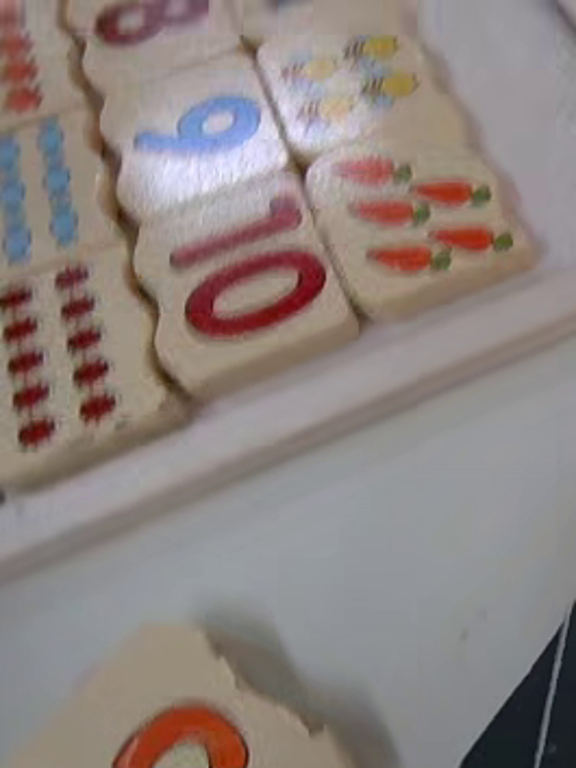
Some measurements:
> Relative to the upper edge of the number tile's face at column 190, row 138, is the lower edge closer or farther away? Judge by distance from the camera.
Closer
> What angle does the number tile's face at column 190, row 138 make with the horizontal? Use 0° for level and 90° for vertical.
1°
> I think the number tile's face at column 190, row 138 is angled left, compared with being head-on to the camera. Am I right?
Yes
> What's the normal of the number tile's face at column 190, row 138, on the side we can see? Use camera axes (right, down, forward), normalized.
(-0.42, -0.56, -0.72)
